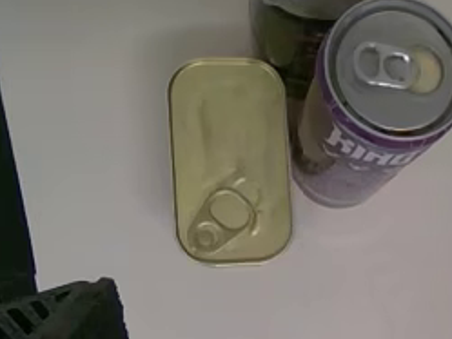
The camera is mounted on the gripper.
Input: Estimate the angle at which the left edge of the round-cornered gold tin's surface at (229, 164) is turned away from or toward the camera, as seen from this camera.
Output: 1 degree away from the camera
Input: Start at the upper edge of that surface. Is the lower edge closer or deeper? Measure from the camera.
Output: closer
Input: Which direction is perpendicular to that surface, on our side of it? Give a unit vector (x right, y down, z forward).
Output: x=-0.03, y=-0.17, z=-0.98
